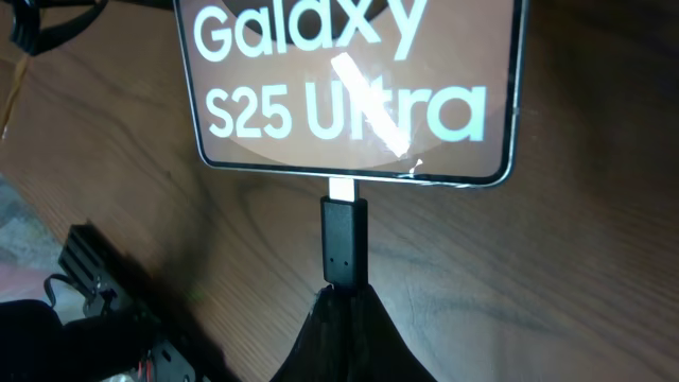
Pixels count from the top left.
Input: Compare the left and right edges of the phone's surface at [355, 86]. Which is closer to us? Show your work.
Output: Normal (right, down, forward): [-0.40, 0.29, -0.87]
Result: The right edge.
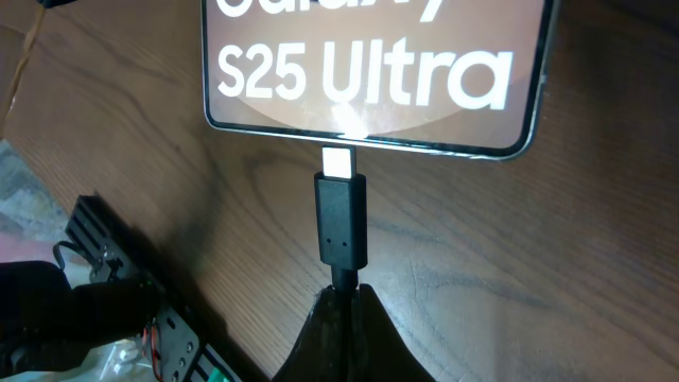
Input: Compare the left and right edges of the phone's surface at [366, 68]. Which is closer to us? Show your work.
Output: Normal (right, down, forward): [-0.41, 0.16, -0.90]
Result: The right edge.
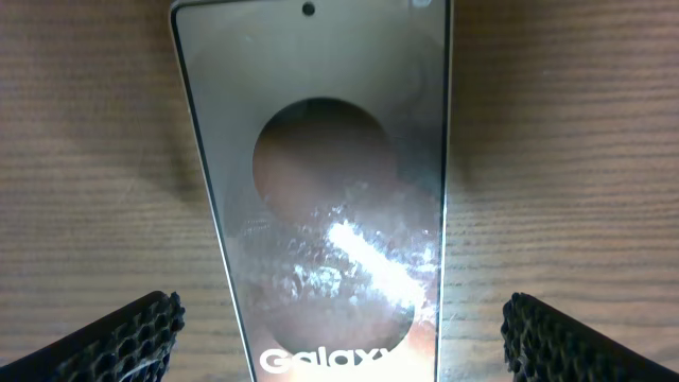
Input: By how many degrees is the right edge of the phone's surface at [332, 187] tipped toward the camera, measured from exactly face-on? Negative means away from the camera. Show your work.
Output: Normal (right, down, forward): [0.01, 0.38, -0.93]
Result: 1
